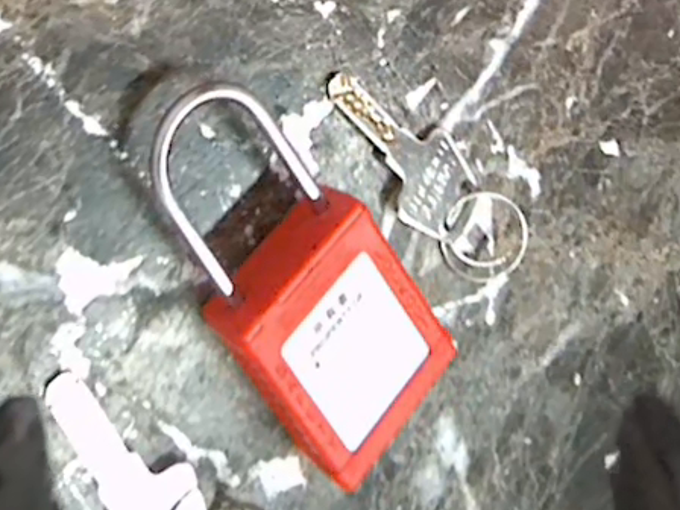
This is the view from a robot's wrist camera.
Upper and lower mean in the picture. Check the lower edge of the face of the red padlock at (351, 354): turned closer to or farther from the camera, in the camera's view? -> Farther
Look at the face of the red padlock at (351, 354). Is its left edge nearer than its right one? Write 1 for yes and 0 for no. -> 1
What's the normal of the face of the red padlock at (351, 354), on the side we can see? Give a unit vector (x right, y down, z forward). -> (0.53, 0.23, -0.81)
